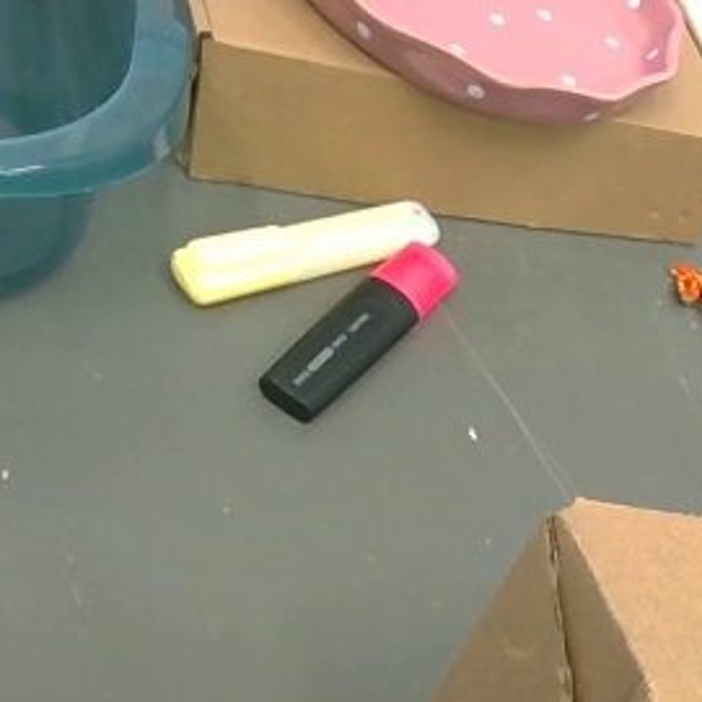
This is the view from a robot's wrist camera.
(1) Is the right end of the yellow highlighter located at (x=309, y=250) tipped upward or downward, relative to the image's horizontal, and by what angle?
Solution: 14° up
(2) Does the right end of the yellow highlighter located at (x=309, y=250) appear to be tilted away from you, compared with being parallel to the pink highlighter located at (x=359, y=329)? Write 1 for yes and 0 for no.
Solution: 0
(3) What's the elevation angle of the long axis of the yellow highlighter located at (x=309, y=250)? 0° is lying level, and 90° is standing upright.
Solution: 0°
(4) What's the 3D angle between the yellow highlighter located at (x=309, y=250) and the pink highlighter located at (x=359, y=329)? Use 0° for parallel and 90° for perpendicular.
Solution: 22°
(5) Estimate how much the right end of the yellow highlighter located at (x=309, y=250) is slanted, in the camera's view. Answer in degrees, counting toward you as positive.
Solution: -32
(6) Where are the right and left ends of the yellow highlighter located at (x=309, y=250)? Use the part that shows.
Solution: (x=436, y=219) and (x=176, y=283)
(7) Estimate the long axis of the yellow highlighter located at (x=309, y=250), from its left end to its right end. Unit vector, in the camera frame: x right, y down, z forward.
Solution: (0.81, -0.28, 0.52)
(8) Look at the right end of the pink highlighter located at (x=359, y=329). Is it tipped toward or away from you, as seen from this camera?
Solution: Away
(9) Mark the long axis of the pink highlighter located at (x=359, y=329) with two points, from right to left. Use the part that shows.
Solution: (x=439, y=250) and (x=279, y=408)
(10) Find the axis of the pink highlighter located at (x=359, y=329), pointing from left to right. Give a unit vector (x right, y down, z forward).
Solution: (0.56, -0.56, 0.61)
